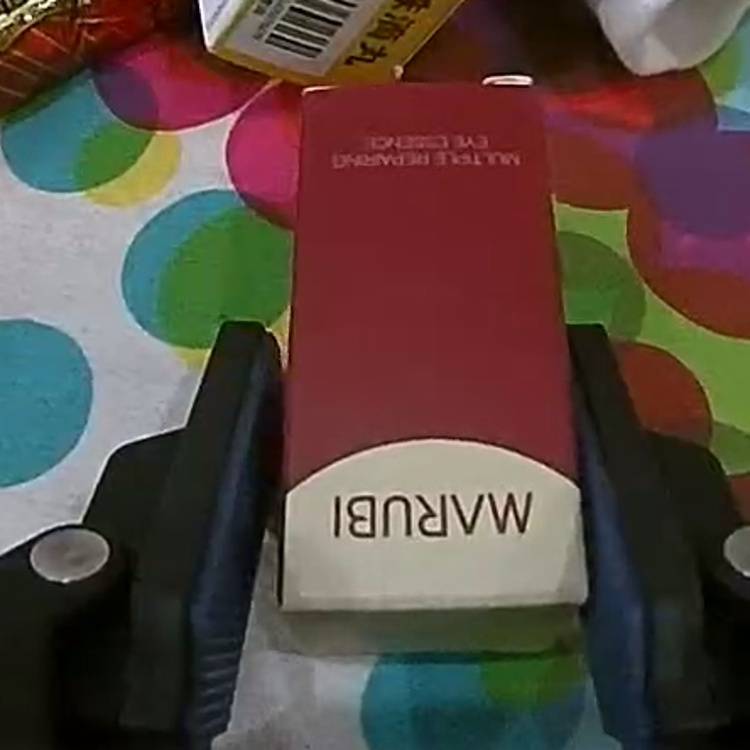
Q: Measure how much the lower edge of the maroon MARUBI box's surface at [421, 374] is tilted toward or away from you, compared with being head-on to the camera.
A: Toward by 24 deg.
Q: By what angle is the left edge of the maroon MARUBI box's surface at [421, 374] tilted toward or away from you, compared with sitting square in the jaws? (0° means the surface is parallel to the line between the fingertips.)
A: Away by 1 deg.
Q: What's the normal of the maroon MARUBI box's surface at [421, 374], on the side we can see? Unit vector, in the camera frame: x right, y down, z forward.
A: (-0.04, -0.40, -0.91)
